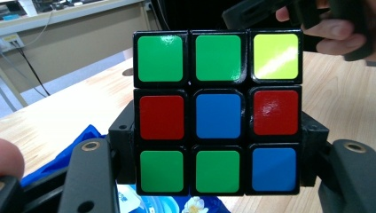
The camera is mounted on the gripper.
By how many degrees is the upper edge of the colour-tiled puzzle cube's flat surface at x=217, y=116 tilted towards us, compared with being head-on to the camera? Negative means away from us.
8
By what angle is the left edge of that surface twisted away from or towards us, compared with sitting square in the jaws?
3° away from us
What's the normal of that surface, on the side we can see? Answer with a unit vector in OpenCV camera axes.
[-0.04, 0.08, -1.00]
